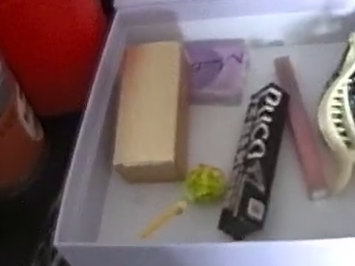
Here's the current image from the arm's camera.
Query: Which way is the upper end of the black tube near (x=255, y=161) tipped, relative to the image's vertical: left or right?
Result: Right
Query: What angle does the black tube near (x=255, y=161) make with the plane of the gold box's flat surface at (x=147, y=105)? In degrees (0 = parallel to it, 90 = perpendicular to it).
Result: 11 degrees
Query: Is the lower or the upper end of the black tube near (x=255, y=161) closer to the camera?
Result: Lower
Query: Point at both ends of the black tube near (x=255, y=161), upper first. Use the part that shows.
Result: (x=274, y=82) and (x=235, y=240)
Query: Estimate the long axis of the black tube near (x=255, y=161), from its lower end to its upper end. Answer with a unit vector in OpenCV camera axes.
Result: (0.28, -0.79, 0.55)
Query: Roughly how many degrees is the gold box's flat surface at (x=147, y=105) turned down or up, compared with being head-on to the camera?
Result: 30 degrees up
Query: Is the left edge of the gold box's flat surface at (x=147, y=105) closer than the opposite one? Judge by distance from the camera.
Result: No
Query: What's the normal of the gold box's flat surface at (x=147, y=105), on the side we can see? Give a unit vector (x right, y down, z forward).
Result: (-0.22, -0.44, -0.87)
